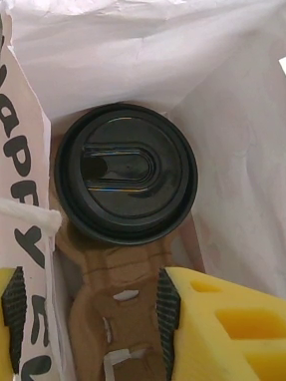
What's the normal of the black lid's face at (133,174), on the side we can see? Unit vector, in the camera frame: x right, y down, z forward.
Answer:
x=0.27, y=-0.11, z=-0.96
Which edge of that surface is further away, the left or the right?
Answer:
The right edge
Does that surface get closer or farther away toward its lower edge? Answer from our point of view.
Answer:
Closer
